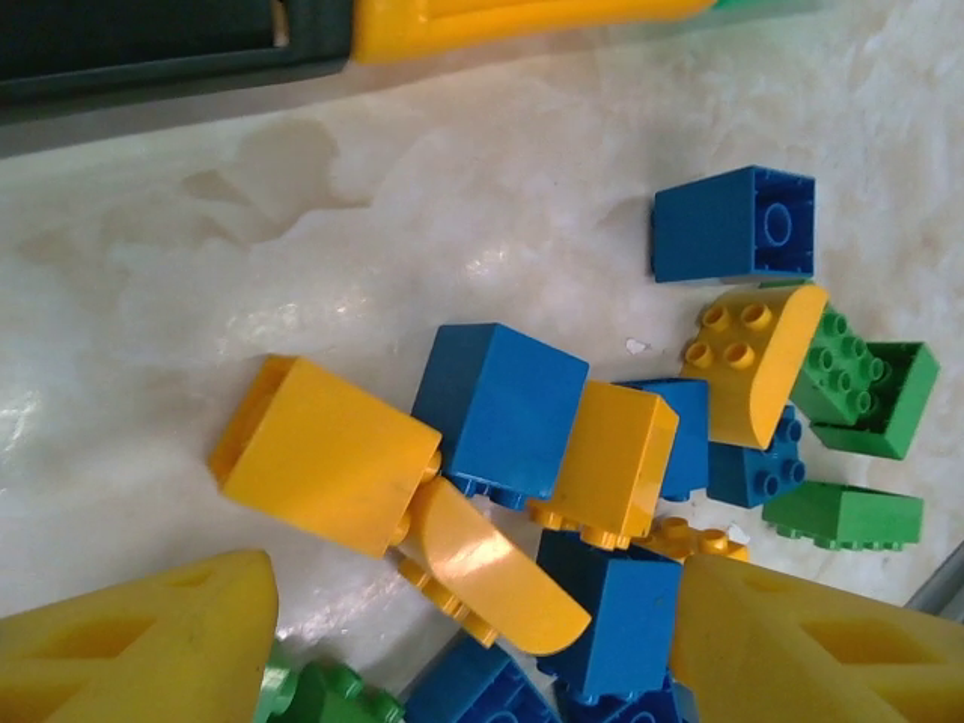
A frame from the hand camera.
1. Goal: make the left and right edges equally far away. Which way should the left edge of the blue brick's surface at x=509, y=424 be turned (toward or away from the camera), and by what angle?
turn it 32° away from the camera
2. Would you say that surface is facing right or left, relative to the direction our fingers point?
right
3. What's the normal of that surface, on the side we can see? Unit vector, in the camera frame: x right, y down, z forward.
[0.48, 0.01, -0.88]
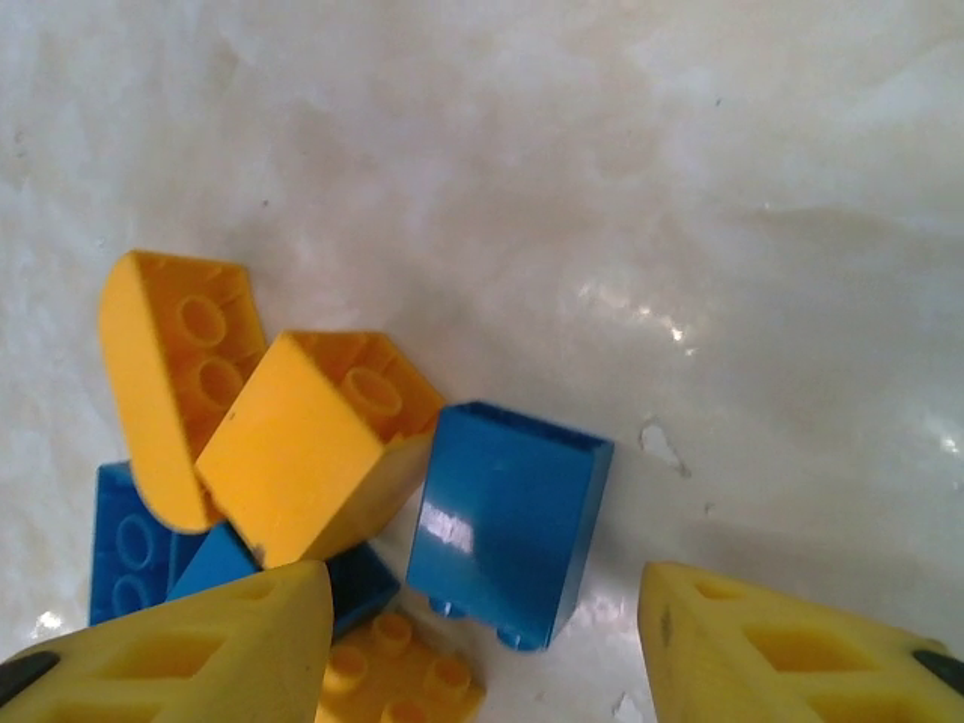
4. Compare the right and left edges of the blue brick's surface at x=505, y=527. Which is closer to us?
the right edge
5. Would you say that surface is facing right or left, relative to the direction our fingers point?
left
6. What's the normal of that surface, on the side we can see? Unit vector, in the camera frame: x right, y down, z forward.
[-0.42, 0.03, -0.91]
